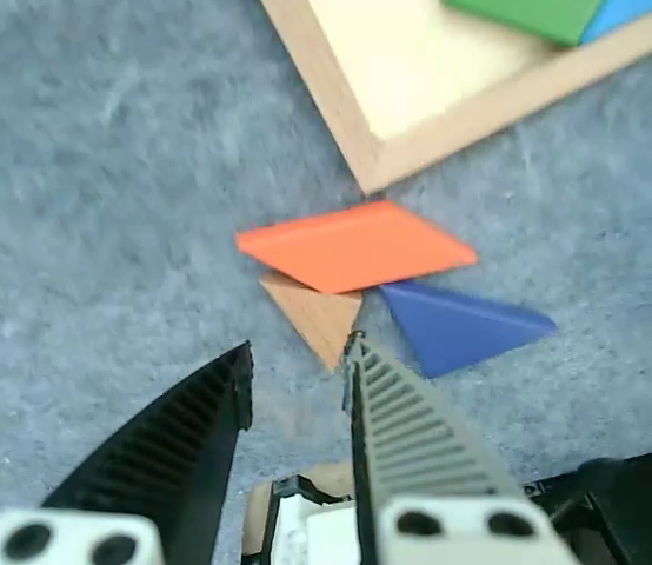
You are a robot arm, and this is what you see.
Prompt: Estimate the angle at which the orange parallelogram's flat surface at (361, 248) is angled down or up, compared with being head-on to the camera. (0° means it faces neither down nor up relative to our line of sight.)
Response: Down by 28°.

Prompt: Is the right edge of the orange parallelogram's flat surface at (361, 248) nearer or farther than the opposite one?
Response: Farther.

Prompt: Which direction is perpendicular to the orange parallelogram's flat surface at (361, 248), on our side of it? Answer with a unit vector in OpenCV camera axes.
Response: x=0.11, y=0.52, z=-0.85

